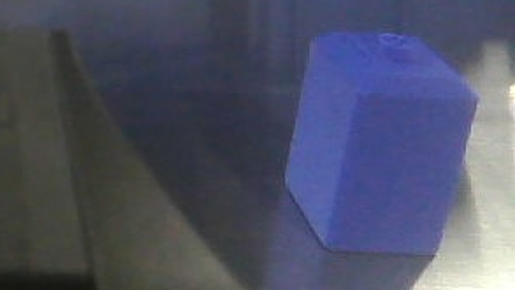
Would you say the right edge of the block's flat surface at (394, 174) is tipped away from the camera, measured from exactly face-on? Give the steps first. Normal (right, down, forward): (0.27, 0.51, -0.82)
Result: yes
